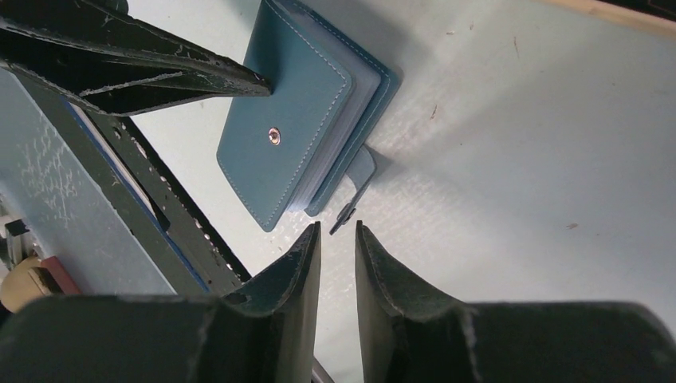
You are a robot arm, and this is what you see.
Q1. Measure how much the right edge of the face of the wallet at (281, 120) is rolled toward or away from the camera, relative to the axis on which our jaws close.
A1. 39° toward

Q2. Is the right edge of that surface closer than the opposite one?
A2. yes

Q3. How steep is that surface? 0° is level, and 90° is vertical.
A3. 11°

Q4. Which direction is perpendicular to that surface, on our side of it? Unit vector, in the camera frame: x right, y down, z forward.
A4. [-0.64, 0.20, -0.75]

